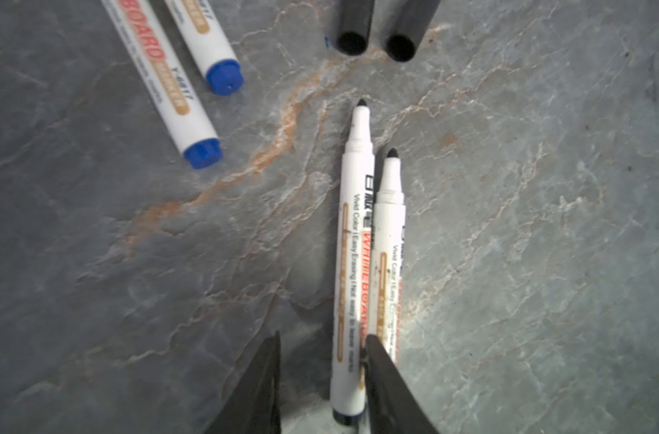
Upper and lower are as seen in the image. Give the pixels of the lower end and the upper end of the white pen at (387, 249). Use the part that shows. (381, 359) and (393, 148)
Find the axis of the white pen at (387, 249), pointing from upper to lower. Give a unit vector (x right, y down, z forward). x=-0.08, y=0.99, z=-0.09
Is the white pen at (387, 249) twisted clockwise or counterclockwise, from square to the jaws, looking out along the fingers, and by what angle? 6 degrees clockwise
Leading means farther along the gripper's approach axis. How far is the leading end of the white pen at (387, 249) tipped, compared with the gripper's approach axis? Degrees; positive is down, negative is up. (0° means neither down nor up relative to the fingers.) -58
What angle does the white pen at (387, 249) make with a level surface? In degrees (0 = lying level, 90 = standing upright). 3 degrees
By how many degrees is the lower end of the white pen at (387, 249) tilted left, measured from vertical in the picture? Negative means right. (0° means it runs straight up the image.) 3
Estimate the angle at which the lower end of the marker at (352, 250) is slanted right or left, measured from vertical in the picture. 3 degrees left
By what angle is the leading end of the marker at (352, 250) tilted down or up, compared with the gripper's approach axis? 62 degrees up
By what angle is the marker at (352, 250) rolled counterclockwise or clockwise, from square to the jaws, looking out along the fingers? 4 degrees clockwise
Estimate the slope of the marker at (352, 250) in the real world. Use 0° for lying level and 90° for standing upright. 1 degree
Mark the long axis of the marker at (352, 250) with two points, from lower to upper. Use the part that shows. (342, 424) and (360, 100)
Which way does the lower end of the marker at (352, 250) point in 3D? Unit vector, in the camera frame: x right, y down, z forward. x=-0.06, y=1.00, z=-0.01
